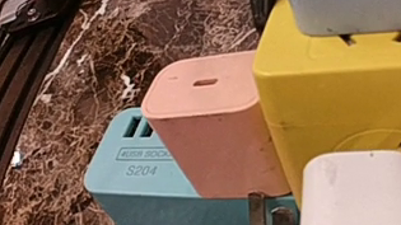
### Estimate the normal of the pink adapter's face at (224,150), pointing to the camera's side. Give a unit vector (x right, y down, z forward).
[-0.29, 0.67, -0.68]

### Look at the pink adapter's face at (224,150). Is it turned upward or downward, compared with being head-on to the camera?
downward

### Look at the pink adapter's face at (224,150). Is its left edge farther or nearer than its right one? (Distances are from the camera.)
farther

